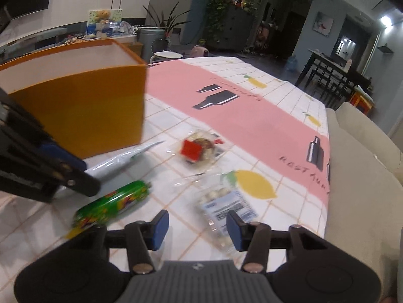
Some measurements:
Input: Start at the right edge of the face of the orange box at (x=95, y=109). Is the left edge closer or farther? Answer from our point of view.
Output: Closer
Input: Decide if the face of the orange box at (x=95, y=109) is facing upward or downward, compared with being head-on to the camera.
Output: Down
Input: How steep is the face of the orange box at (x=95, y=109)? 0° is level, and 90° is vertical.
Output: 89°
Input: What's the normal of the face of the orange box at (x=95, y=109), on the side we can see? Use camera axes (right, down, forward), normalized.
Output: [0.55, 0.63, -0.54]
